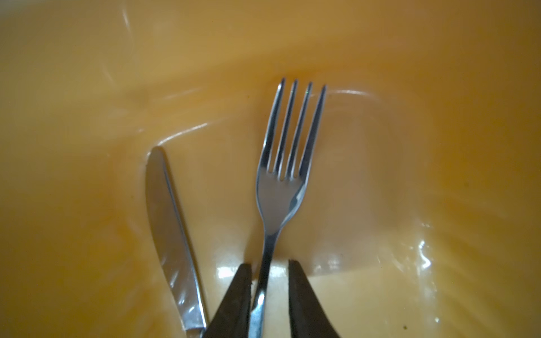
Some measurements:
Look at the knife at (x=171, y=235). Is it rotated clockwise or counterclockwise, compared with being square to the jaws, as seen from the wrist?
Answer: CCW.
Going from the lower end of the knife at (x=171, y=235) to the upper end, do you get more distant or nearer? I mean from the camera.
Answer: Nearer.
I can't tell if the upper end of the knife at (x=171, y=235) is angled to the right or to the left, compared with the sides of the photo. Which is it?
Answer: Left.
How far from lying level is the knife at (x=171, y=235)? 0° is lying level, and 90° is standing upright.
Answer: 1°.
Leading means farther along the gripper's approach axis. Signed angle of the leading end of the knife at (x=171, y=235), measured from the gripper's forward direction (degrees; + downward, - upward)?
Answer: -74
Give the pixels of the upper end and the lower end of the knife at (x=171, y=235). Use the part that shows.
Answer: (x=149, y=147) and (x=196, y=337)
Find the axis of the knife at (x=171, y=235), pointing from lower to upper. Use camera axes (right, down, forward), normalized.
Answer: [-0.14, -0.97, -0.21]
